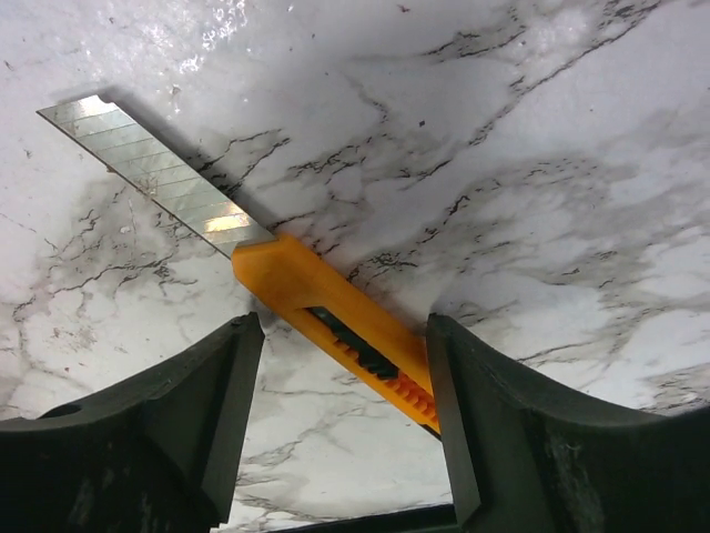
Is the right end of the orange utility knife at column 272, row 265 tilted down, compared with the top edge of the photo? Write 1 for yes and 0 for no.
1
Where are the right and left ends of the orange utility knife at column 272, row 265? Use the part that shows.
column 453, row 412 and column 59, row 91
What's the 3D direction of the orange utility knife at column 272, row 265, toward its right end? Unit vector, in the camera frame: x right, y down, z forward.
[0.74, 0.63, 0.24]
